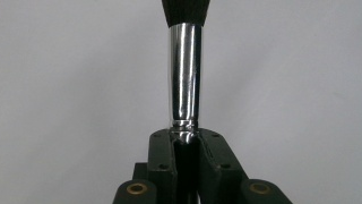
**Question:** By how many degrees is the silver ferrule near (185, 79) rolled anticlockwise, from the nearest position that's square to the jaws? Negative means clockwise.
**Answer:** 0

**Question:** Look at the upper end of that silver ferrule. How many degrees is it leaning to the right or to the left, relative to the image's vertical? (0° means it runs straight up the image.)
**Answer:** right by 1 degree

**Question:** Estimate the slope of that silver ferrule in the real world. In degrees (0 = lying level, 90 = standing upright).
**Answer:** 28 degrees

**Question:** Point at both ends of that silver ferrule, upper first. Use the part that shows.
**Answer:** (186, 23) and (184, 130)

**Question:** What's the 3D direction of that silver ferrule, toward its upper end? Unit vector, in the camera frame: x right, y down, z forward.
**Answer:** x=0.01, y=-1.00, z=-0.02

